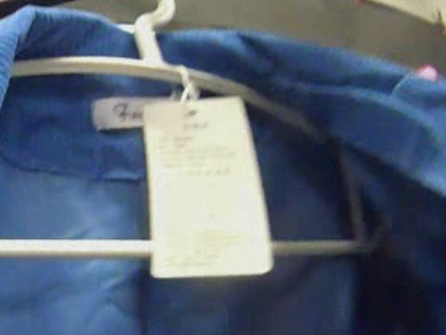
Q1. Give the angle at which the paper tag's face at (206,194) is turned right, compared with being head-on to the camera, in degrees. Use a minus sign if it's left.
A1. 4

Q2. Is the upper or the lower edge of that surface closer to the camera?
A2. Lower.

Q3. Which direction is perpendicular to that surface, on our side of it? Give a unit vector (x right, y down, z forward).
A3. [0.09, -0.47, -0.88]

